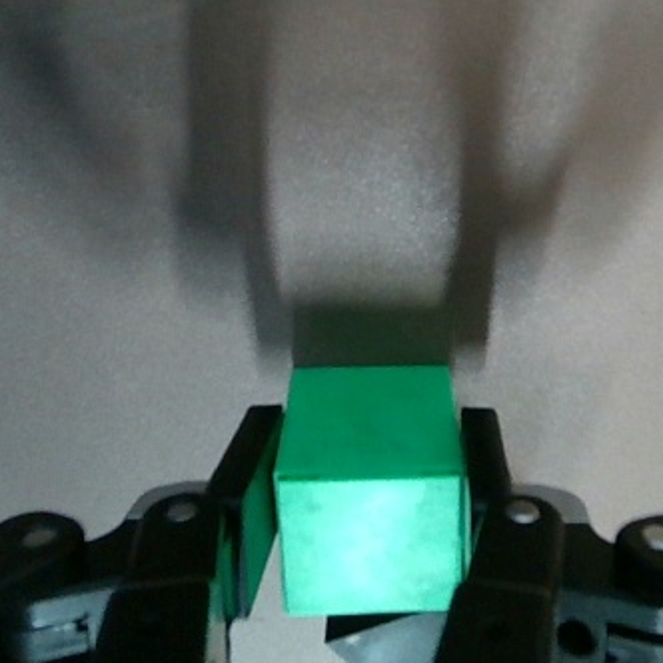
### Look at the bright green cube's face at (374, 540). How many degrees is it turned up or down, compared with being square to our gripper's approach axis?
Down by 9°

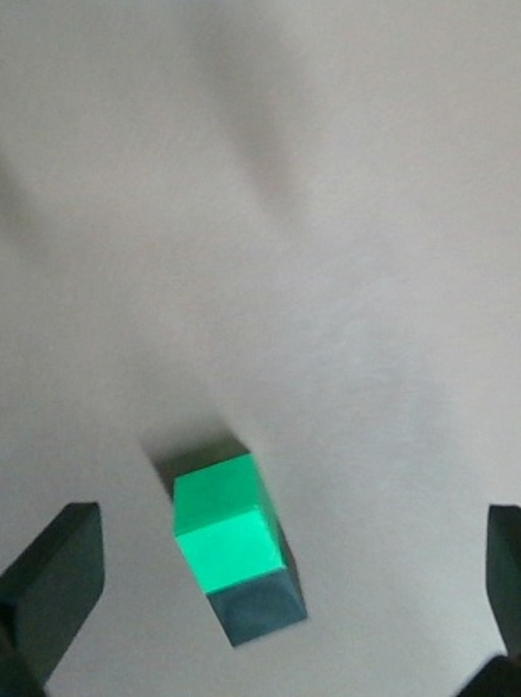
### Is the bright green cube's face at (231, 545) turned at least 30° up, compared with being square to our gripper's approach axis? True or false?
False

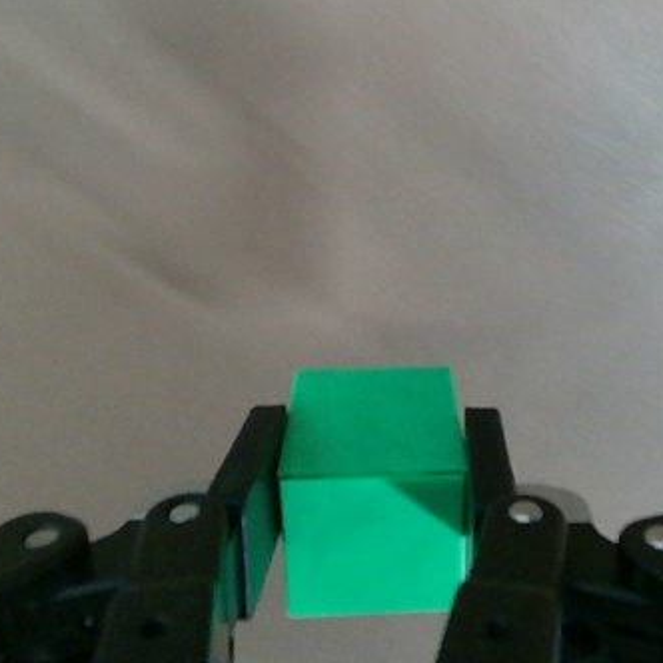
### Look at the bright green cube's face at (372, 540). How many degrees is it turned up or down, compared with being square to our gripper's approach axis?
Down by 9°

